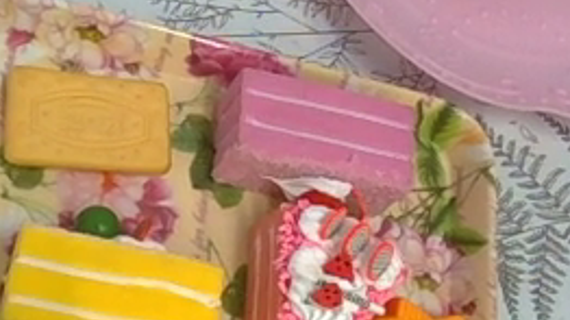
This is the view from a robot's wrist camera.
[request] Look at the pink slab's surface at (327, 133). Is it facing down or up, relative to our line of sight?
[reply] up
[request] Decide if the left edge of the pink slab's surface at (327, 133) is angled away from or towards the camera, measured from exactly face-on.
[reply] towards
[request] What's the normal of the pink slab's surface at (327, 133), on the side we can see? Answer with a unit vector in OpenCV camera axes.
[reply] [0.35, -0.38, -0.86]
